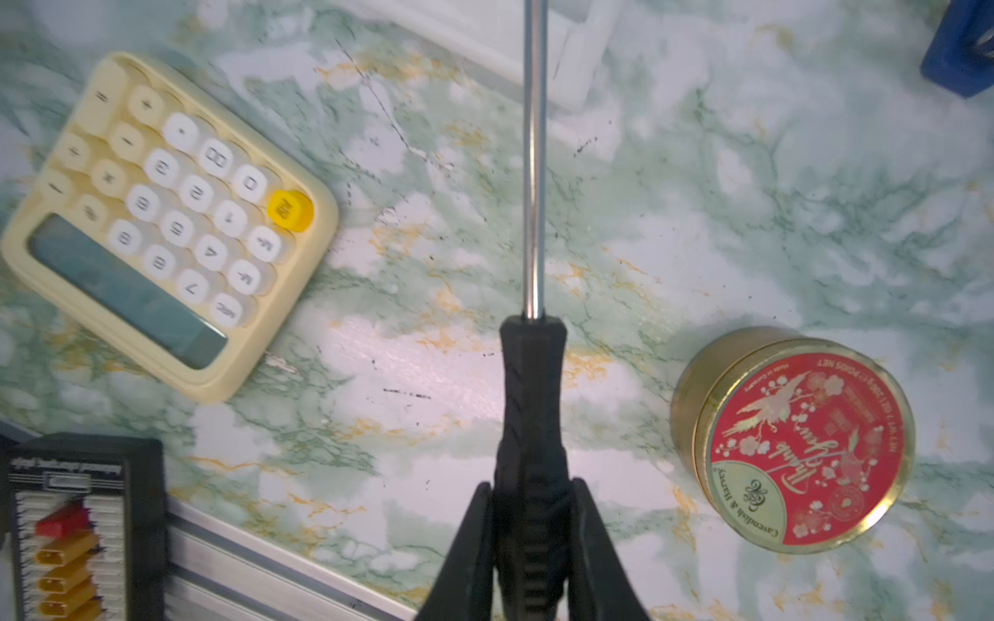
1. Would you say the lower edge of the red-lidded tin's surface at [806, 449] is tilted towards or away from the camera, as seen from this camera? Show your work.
Normal (right, down, forward): [-0.07, 0.15, -0.99]
Result: Away
